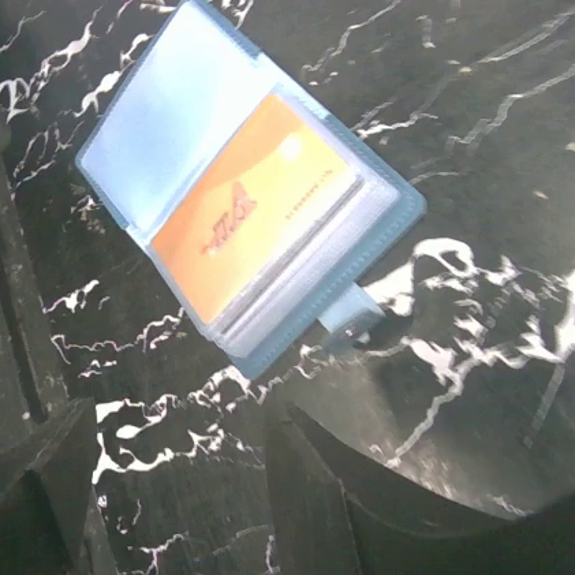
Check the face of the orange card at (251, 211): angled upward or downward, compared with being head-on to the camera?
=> upward
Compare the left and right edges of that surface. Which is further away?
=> the left edge
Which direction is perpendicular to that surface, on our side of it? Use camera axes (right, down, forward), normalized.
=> x=-0.49, y=-0.15, z=-0.86
